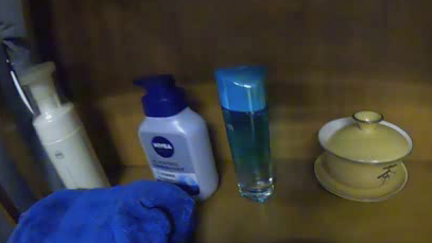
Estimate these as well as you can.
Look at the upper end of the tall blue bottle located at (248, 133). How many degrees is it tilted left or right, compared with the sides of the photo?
Left by 9°.
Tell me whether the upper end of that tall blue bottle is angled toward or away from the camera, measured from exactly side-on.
Toward.
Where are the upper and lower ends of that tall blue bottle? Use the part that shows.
(238, 65) and (260, 202)
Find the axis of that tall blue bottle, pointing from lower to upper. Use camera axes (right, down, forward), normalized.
[-0.18, -0.94, -0.30]
